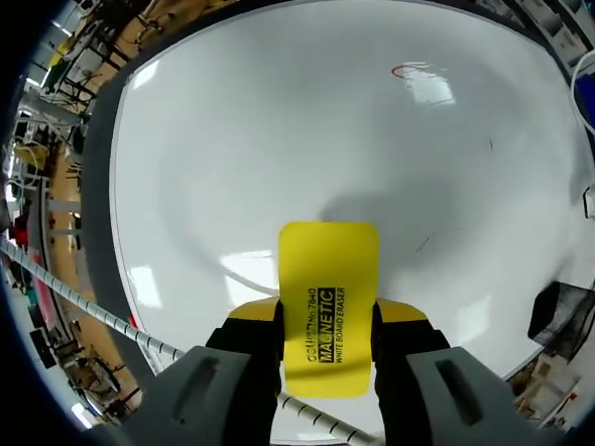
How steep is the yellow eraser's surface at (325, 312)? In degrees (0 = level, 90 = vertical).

6 degrees.

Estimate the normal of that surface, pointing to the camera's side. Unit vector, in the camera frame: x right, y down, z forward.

x=-0.12, y=-0.07, z=-0.99

